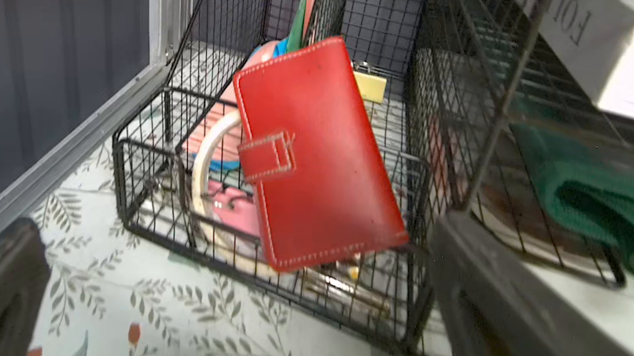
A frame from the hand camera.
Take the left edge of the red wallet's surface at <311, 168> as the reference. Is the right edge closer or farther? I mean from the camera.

closer

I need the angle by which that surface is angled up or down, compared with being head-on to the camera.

2 degrees up

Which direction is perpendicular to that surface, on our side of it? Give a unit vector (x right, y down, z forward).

[-0.24, -0.01, -0.97]

